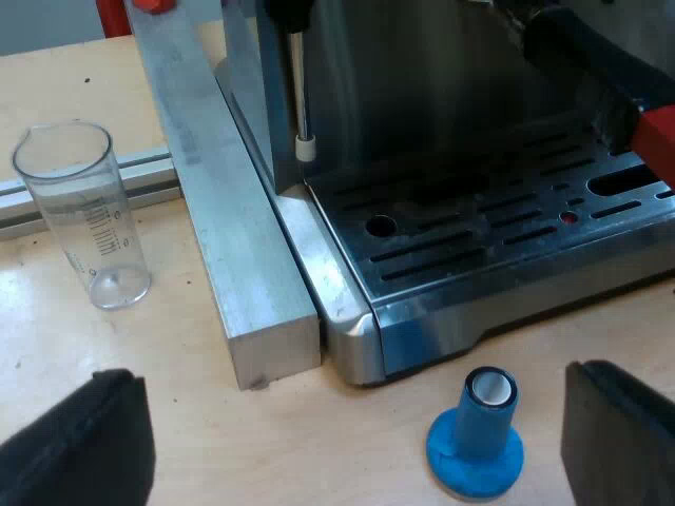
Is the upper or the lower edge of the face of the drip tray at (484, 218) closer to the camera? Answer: Lower
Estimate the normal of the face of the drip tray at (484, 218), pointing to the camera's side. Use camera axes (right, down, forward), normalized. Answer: x=-0.01, y=-0.68, z=-0.73
